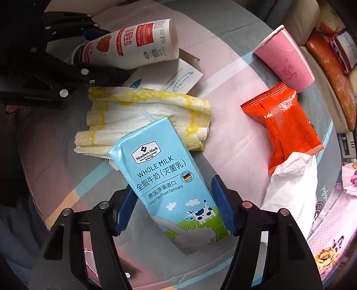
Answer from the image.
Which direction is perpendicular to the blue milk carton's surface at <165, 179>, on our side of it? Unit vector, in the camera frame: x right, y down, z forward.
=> [0.07, 0.04, -1.00]
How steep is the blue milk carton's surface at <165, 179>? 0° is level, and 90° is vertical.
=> 6 degrees.
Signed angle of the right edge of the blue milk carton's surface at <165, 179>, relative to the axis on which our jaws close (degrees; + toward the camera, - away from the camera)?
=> -3
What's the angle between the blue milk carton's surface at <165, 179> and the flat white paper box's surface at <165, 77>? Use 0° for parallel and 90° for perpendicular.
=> 3 degrees.
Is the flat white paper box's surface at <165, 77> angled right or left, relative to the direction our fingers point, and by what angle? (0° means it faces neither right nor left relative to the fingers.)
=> Right by 2 degrees.
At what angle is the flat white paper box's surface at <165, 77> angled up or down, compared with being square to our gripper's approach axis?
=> Up by 16 degrees.
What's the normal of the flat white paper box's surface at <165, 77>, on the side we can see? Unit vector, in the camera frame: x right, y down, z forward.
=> [0.05, -0.01, -1.00]
